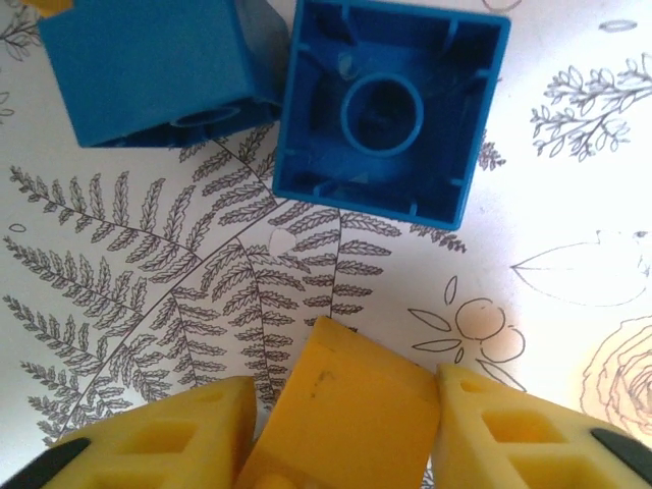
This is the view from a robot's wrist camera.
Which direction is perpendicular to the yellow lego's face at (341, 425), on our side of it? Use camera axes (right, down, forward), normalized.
[0.10, -0.36, -0.93]
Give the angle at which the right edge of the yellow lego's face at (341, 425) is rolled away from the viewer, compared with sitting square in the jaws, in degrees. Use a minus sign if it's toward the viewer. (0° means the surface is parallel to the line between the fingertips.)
7
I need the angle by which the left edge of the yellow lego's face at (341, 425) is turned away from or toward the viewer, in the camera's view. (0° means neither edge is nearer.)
8 degrees toward
